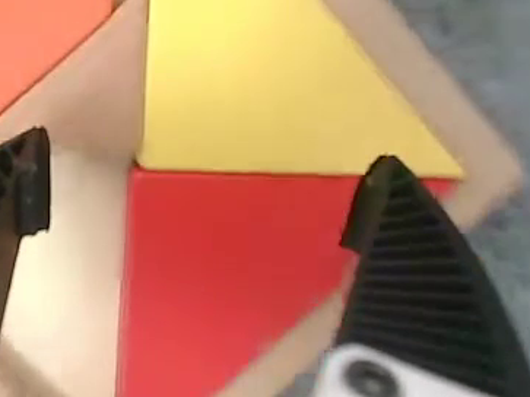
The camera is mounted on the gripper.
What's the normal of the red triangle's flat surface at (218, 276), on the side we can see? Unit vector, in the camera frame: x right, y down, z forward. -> (0.28, 0.34, -0.89)
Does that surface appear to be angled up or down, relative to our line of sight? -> down
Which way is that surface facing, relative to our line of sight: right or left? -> right
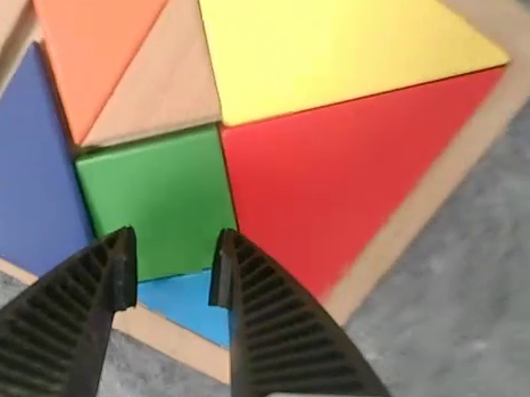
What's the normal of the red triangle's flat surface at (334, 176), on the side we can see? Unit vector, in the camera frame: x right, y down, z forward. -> (0.21, 0.37, -0.90)
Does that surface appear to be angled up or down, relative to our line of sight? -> down
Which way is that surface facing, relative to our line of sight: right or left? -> right
